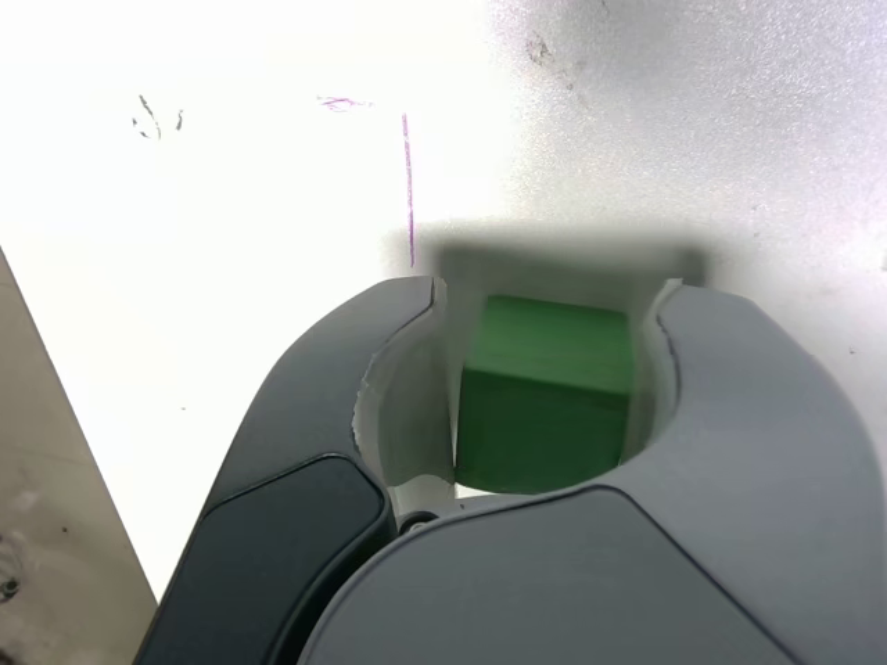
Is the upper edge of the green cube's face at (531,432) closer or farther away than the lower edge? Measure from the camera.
closer

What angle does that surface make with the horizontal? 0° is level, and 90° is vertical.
12 degrees

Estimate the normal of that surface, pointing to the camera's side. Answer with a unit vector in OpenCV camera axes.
(-0.22, 0.33, -0.92)

